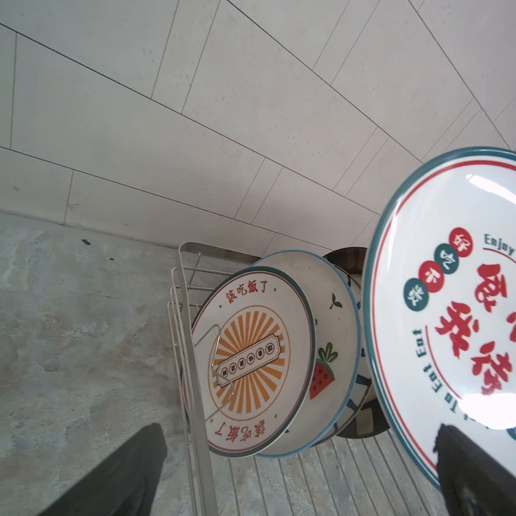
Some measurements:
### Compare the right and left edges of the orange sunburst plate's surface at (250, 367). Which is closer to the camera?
Right

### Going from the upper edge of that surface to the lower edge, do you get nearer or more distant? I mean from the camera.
Nearer

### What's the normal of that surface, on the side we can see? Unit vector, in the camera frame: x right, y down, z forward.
[-0.61, -0.41, -0.68]

